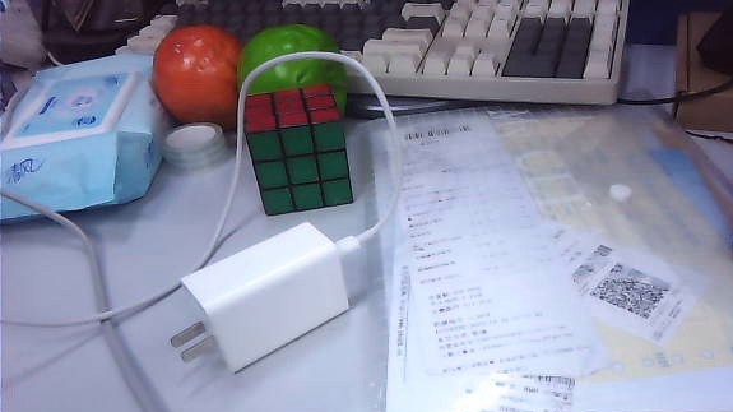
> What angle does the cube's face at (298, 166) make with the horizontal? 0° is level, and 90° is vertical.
88 degrees
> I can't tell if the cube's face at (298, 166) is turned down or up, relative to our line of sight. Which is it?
down
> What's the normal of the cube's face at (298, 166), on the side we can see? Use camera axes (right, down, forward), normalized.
[0.13, 0.50, -0.85]
